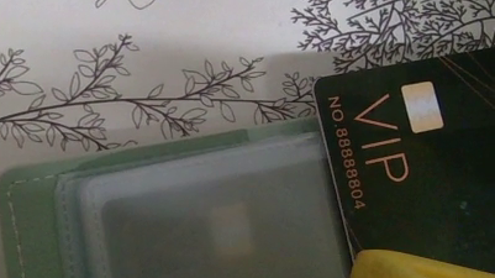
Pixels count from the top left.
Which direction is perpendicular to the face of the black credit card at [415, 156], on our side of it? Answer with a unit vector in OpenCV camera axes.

(0.34, -0.08, -0.94)

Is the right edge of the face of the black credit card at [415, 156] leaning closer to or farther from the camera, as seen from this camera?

Farther

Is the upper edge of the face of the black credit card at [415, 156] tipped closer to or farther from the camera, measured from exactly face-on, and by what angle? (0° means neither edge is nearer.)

Farther by 4°

